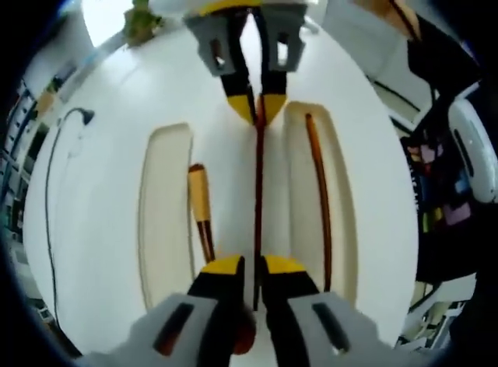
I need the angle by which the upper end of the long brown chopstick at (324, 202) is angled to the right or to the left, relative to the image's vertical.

to the left by 6°

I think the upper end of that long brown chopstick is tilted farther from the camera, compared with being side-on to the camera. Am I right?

yes

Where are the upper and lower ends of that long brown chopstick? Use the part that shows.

(307, 113) and (326, 291)

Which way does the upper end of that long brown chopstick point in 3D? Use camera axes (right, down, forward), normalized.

(0.01, -0.94, 0.35)

